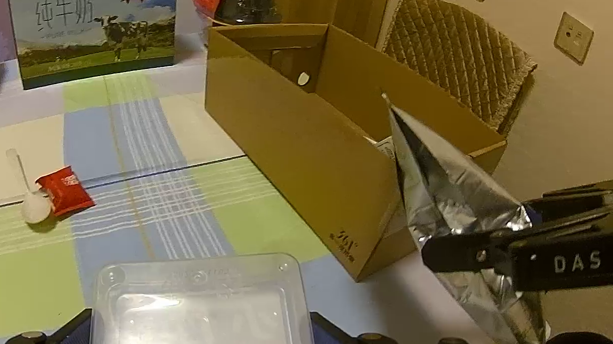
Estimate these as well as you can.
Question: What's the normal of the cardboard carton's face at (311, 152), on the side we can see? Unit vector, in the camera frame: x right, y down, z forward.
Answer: [-0.78, 0.24, -0.58]

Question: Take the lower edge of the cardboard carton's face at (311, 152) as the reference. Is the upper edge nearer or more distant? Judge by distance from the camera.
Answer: nearer

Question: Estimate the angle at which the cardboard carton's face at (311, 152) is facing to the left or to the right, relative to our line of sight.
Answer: left by 52 degrees

